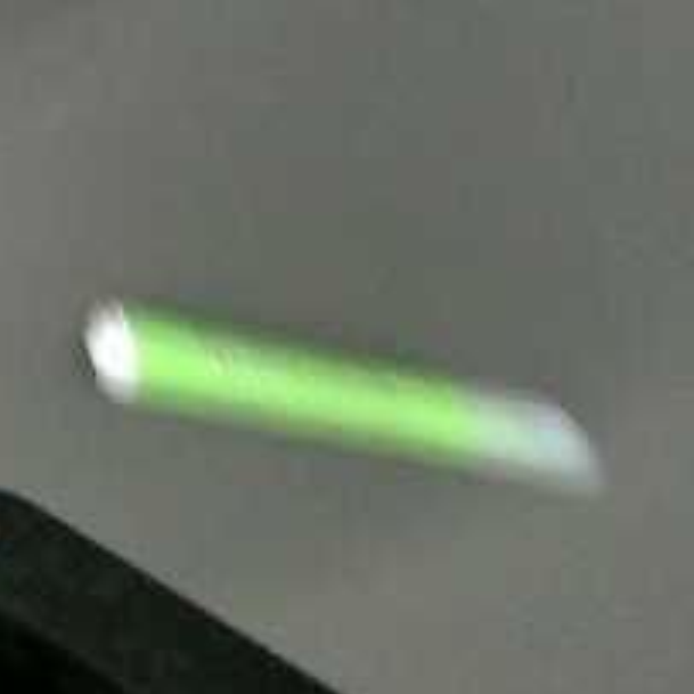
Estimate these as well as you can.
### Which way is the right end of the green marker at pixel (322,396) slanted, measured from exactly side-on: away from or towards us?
Away from us

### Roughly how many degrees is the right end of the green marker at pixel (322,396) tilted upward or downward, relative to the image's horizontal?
12 degrees downward

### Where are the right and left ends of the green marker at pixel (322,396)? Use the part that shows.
(605,458) and (81,344)

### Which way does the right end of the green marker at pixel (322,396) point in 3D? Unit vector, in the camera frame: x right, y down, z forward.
[0.79, 0.14, 0.60]

